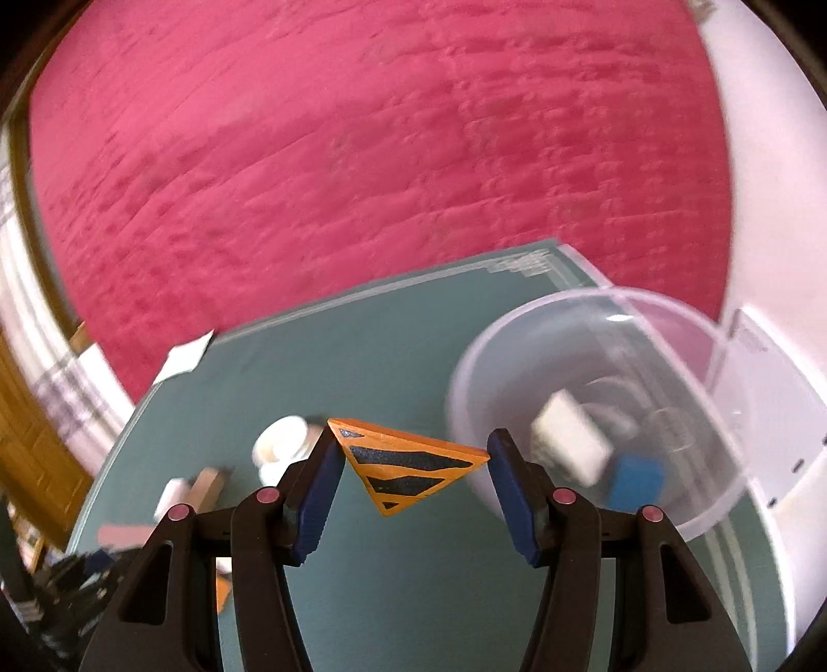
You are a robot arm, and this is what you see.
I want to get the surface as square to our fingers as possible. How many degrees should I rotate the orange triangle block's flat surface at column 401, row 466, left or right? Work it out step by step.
Normal (right, down, forward): [-0.16, 0.20, -0.97]
Fingers: [0.00, -0.21, 0.98]
Result: Turn it 9° right.
